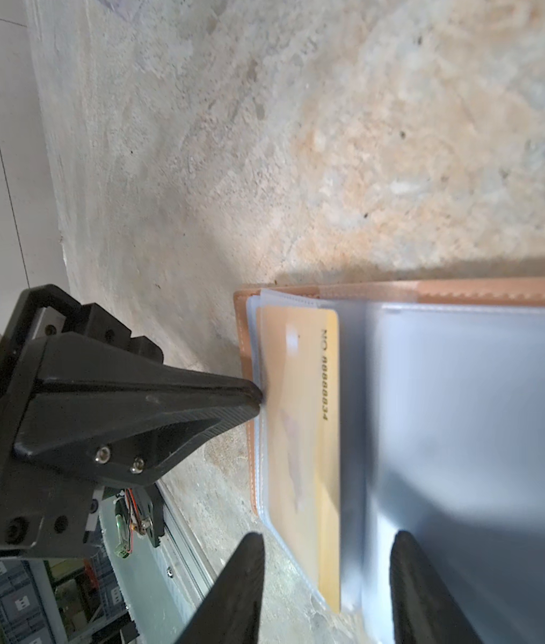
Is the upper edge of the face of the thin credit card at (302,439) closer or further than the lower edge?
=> closer
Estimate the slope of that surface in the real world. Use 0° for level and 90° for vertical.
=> 10°
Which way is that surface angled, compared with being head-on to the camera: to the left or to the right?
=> to the left
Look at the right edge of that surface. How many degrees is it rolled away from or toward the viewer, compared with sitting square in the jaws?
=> 58° toward the viewer
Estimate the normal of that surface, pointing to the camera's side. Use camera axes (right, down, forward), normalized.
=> [-0.90, 0.08, -0.42]
